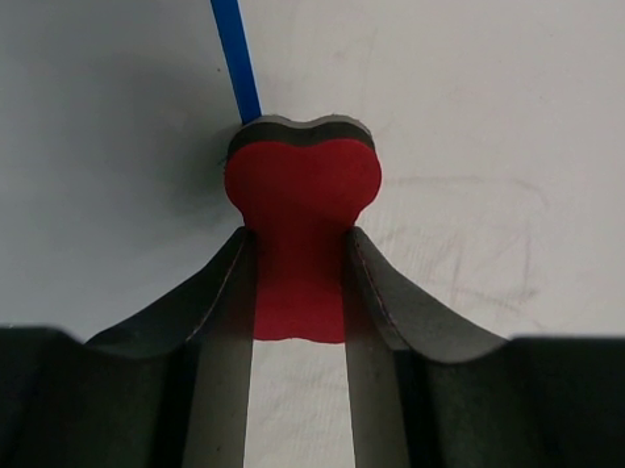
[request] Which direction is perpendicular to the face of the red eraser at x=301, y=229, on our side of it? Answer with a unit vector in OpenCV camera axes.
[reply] (0.04, 0.50, -0.87)
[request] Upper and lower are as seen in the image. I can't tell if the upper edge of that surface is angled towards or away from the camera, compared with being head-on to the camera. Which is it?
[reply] towards
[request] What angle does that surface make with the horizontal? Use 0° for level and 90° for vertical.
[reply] 25 deg
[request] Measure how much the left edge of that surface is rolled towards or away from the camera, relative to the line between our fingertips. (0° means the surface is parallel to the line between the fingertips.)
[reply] 2 deg towards
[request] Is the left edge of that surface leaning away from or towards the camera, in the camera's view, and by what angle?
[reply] 2 deg towards
